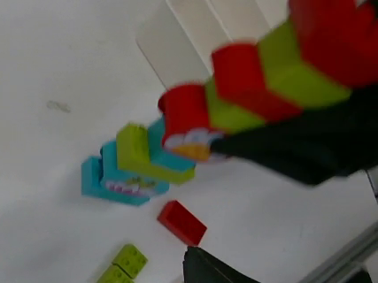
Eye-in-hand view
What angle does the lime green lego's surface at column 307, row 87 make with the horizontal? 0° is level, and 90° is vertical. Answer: 76°
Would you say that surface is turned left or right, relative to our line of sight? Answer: right
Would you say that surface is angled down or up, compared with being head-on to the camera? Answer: down
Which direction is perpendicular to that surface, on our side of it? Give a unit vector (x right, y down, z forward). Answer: x=0.10, y=0.84, z=-0.53
